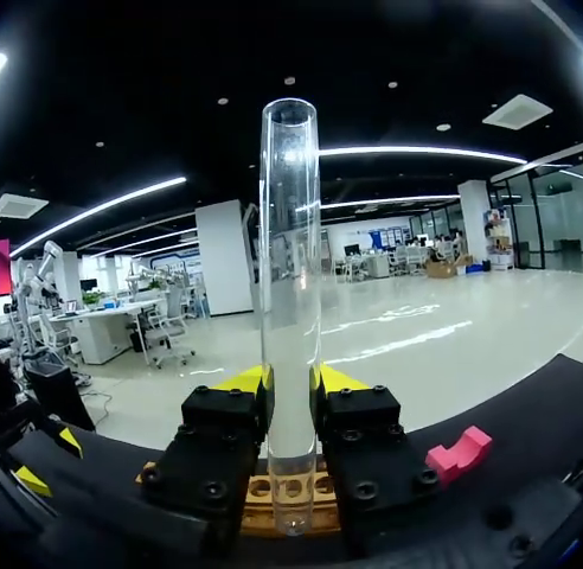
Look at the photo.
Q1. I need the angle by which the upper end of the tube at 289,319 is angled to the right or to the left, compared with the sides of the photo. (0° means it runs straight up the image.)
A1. 0 deg

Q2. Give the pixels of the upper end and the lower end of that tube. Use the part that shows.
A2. 291,98 and 292,535

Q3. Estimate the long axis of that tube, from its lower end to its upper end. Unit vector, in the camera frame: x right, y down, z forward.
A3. [0.00, -1.00, 0.02]

